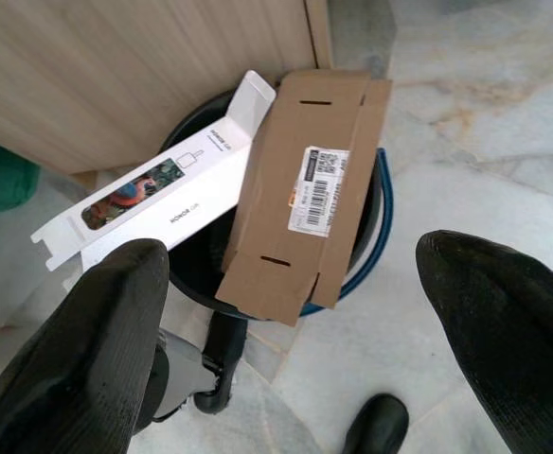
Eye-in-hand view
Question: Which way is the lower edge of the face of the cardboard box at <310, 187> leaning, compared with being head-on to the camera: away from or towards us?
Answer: towards

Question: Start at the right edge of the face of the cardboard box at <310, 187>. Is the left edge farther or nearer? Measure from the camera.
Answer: farther

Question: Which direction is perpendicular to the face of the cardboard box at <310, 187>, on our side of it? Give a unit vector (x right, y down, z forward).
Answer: [-0.29, -0.15, -0.94]

